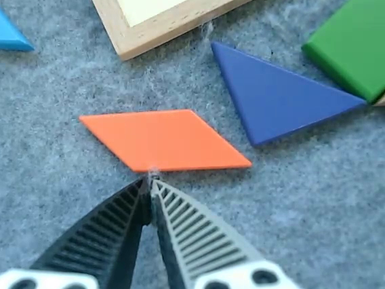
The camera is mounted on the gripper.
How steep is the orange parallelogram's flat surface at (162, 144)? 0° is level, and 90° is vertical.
0 degrees

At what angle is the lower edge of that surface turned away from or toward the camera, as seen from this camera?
toward by 3 degrees

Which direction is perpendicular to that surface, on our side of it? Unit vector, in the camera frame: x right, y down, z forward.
(-0.03, -0.05, -1.00)

